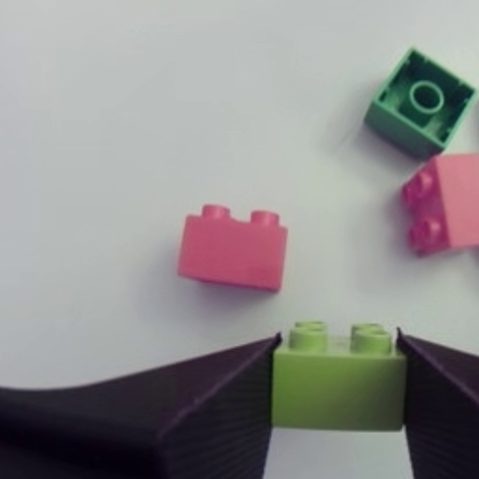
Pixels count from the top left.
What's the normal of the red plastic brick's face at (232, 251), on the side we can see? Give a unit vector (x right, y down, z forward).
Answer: [-0.10, -0.17, -0.98]
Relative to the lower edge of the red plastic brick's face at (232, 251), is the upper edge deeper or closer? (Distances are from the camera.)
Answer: Deeper
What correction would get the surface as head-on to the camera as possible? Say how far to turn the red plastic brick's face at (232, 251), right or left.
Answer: Turn it 7° right
